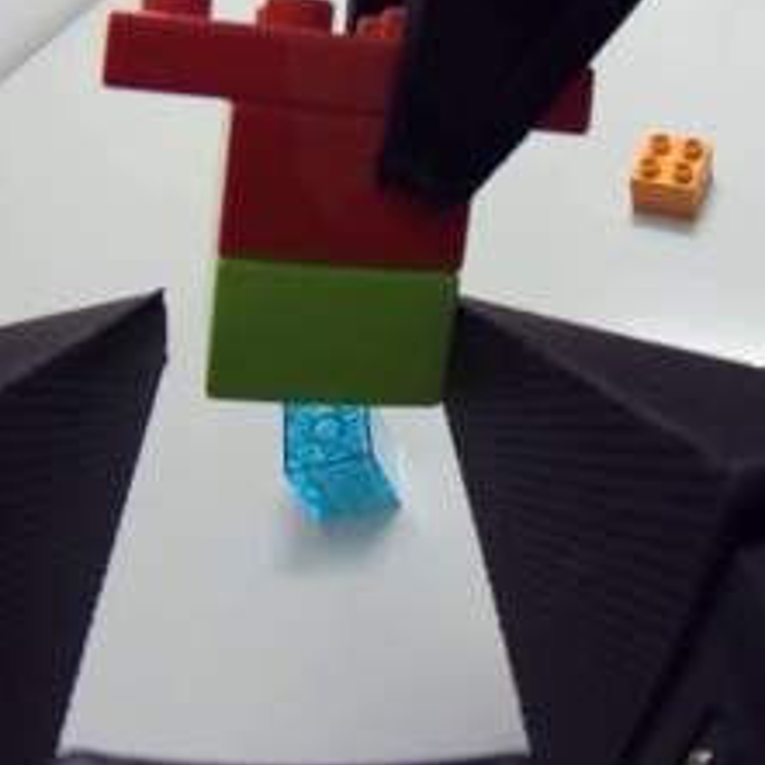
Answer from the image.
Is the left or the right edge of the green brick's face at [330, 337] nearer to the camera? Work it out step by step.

Normal (right, down, forward): (0.19, 0.42, -0.89)
Result: Left.

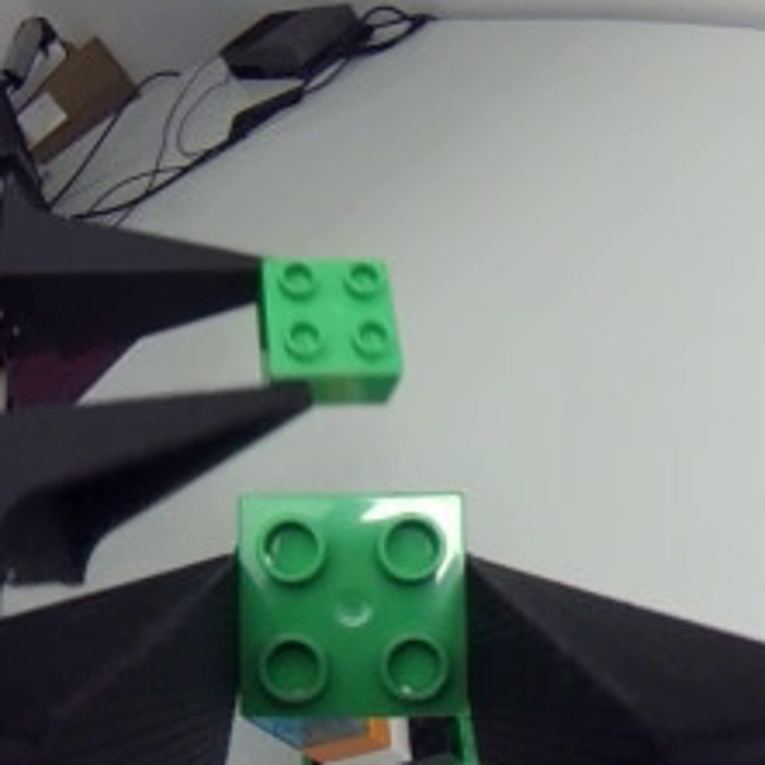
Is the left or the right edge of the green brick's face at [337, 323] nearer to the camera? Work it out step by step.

Normal (right, down, forward): (0.18, -0.43, -0.88)
Result: Left.

